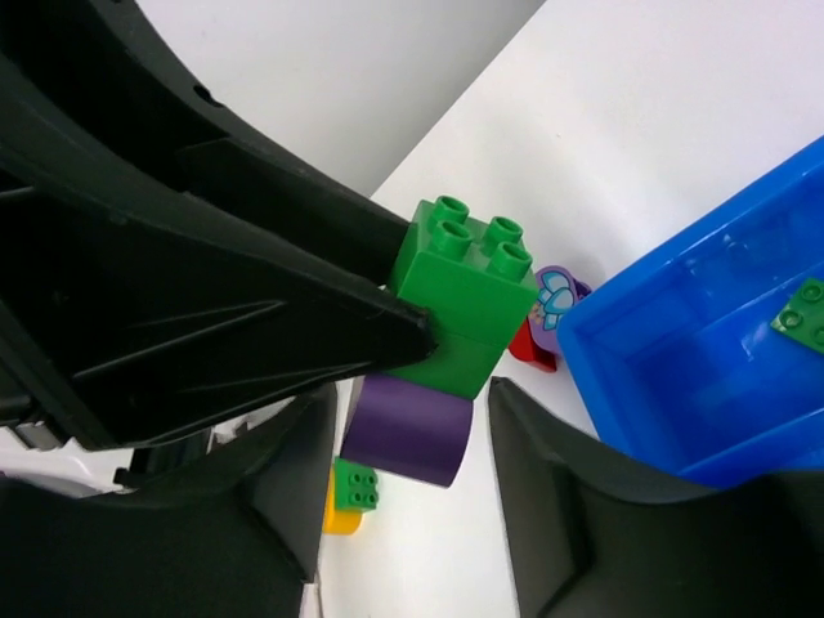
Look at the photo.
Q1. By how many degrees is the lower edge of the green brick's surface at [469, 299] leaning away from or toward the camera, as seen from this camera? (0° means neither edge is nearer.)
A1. Away by 31 degrees

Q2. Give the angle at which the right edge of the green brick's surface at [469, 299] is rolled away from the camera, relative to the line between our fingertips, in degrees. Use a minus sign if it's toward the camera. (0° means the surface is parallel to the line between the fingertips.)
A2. -2

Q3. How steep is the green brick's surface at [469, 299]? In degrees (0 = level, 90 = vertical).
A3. 68 degrees

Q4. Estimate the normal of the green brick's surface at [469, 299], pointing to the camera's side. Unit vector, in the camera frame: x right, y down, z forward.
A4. [-0.03, 0.54, -0.84]

